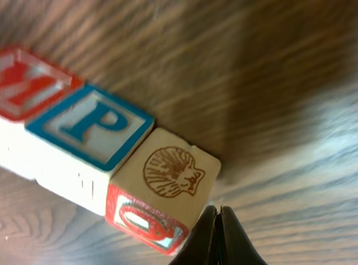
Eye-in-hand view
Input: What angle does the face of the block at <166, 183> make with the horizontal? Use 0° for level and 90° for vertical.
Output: 82°
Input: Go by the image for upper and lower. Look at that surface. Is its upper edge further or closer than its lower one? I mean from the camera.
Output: further
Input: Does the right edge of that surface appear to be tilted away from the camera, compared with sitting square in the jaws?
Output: yes
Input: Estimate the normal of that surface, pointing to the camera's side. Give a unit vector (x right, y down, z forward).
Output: (0.22, -0.55, -0.80)
